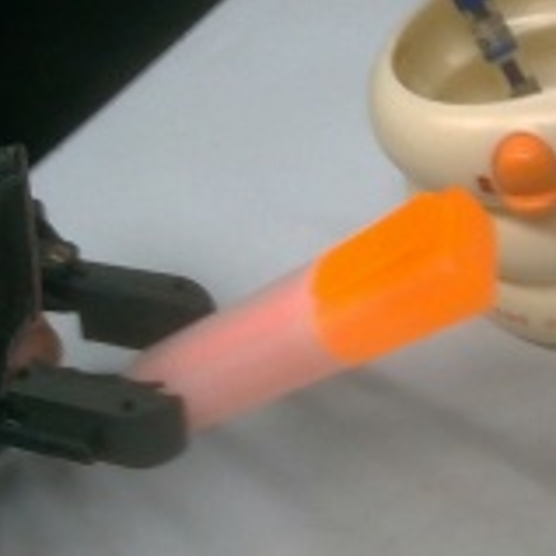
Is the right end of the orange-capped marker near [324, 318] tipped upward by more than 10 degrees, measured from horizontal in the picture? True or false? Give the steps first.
Ends: right [494, 228]; left [146, 411]
Result: True

